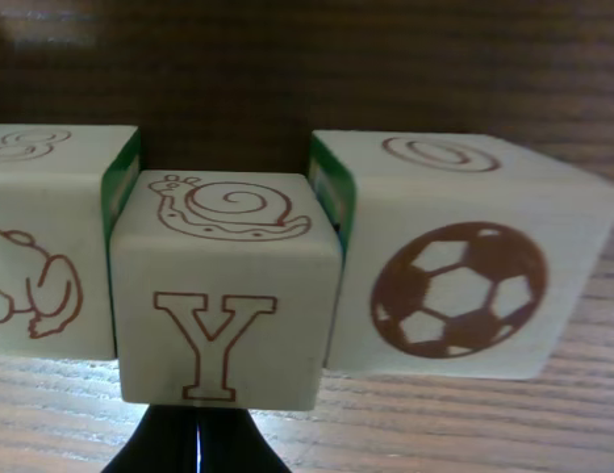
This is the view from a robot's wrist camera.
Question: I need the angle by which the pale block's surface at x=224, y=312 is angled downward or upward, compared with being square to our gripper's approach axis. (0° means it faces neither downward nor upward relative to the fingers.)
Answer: 0°

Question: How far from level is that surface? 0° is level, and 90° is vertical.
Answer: 1°

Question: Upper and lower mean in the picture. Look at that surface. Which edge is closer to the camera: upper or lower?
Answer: upper

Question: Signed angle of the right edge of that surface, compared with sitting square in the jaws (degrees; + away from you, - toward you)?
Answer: -4

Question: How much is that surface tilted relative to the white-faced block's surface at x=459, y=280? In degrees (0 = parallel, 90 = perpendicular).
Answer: 1°

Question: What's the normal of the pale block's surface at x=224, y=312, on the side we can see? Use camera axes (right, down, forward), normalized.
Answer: x=0.17, y=0.42, z=-0.89

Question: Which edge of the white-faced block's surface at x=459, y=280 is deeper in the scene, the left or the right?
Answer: right

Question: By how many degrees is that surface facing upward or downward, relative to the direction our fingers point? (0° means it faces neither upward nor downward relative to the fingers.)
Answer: 0°

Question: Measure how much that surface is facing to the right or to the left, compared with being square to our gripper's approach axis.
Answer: 3° left

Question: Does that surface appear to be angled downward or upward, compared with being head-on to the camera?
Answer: down

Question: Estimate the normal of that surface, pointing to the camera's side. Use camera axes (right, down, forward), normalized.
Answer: x=0.18, y=0.42, z=-0.89

